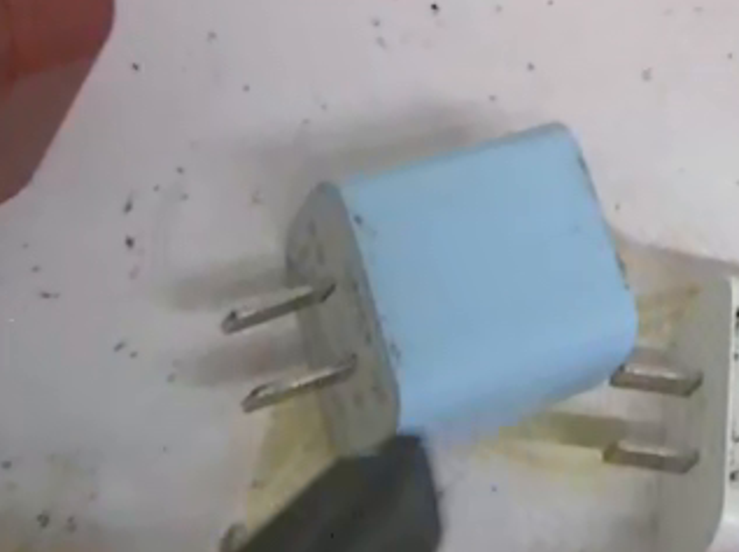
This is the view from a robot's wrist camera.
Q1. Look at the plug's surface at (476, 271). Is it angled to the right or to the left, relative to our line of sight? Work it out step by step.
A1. Normal (right, down, forward): (0.30, -0.37, -0.88)
Result: right

